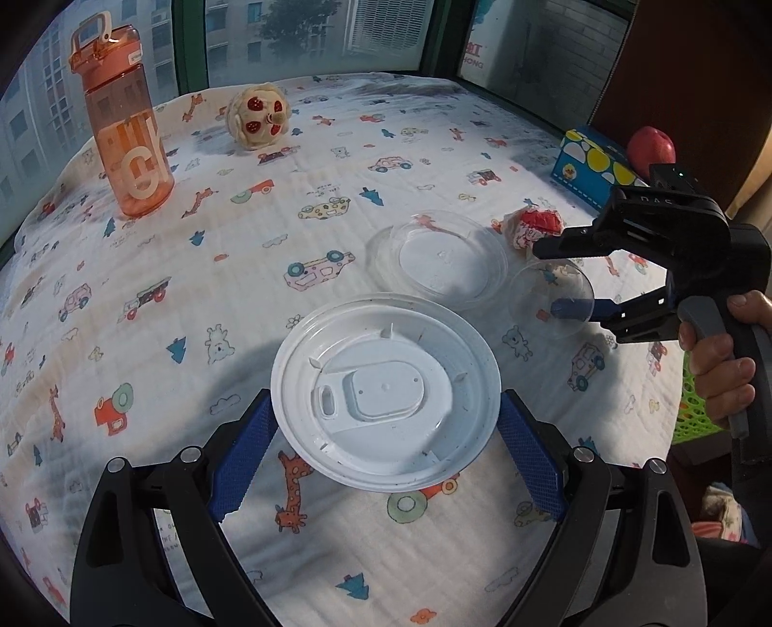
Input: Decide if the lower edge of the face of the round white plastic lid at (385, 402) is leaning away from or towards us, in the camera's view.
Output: towards
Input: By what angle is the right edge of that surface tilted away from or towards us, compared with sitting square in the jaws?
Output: 1 degree away
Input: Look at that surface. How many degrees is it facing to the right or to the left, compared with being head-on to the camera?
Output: 2 degrees right
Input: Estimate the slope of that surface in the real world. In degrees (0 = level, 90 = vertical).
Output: 6 degrees
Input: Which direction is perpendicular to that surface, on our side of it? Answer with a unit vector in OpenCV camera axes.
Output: x=0.03, y=-0.57, z=-0.82
